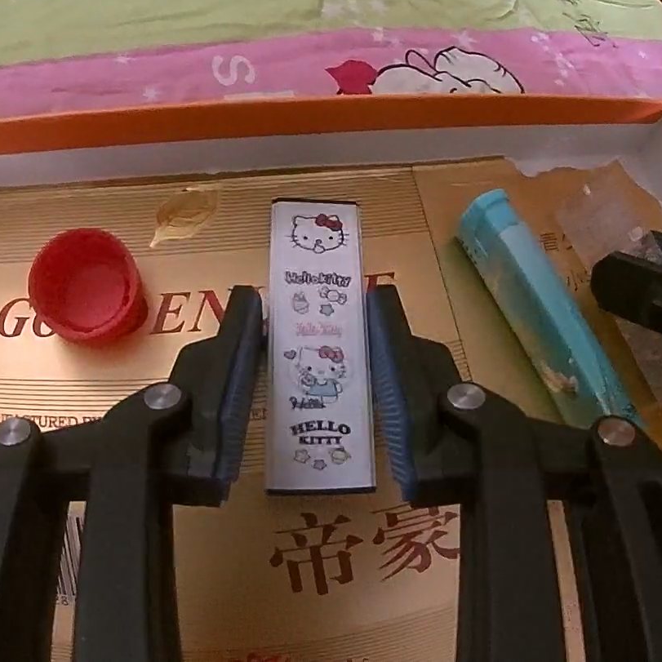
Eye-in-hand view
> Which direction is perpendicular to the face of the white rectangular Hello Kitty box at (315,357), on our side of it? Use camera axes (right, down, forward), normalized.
(0.12, -0.31, -0.94)
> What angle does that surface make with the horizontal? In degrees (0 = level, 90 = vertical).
3 degrees
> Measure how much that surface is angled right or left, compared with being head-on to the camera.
5 degrees right
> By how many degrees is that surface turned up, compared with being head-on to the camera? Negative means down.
15
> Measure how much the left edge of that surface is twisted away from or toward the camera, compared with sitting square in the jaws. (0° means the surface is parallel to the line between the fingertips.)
5 degrees toward
